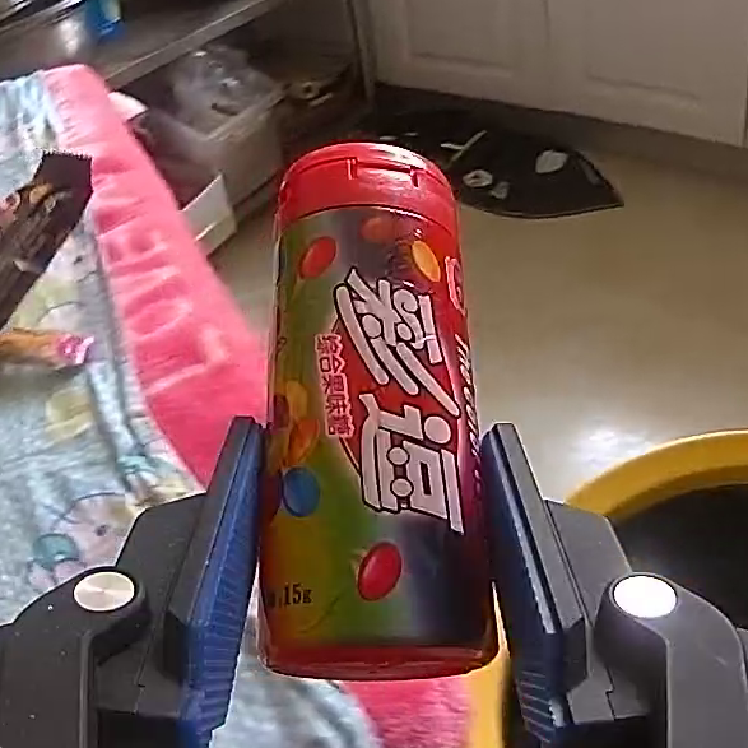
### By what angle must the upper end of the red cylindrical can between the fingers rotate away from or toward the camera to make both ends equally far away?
turn it toward the camera by 29°

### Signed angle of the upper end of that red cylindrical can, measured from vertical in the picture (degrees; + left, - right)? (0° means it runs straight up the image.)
0

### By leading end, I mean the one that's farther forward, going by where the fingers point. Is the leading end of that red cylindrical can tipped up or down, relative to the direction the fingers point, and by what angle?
up by 38°

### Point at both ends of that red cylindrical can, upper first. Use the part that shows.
column 374, row 142 and column 375, row 678

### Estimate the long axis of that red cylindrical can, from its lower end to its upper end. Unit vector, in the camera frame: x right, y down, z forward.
(0.00, -0.88, 0.47)

